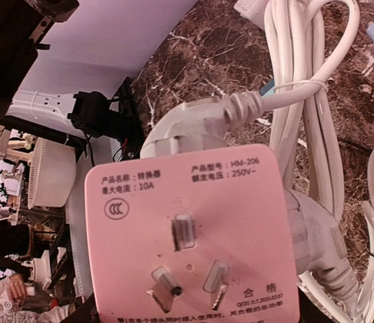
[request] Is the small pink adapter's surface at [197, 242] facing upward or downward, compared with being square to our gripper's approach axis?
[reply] Up.
